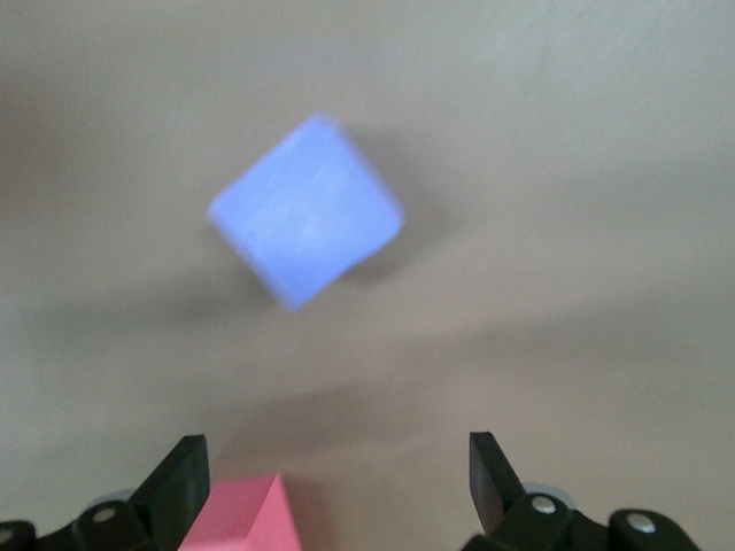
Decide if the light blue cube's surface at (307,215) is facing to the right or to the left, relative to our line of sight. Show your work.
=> Normal (right, down, forward): [-0.11, 0.23, -0.97]
Result: Left
